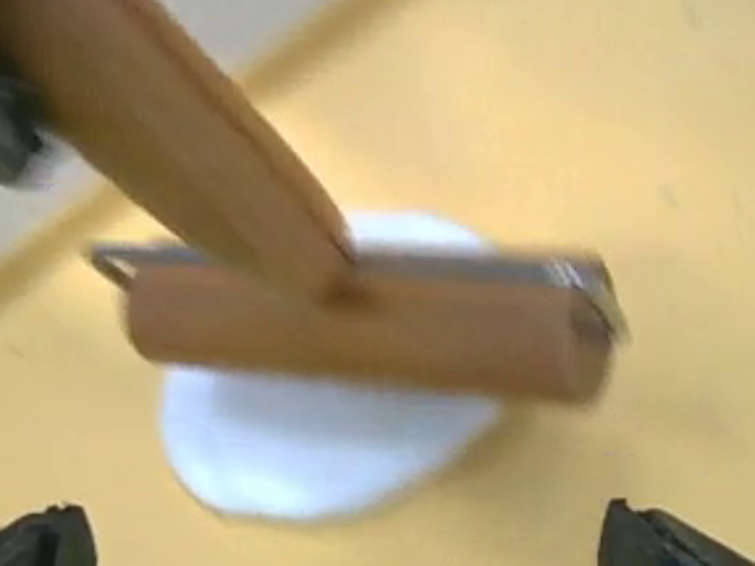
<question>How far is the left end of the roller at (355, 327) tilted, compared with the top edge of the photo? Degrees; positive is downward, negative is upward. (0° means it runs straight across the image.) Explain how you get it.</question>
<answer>Ends: left (87, 317); right (622, 337)
Result: -2</answer>
